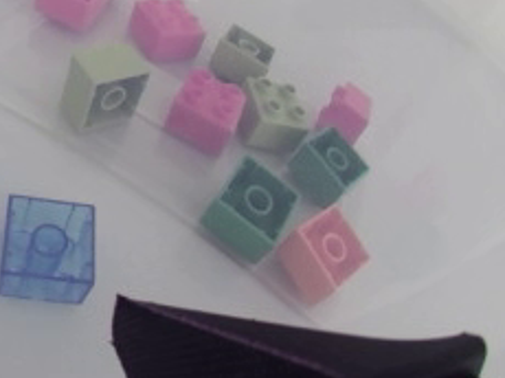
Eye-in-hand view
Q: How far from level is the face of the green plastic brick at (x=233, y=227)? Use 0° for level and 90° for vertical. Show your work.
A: Normal (right, down, forward): [-0.36, 0.63, -0.69]
Up: [0.48, -0.57, -0.67]
Result: 86 degrees
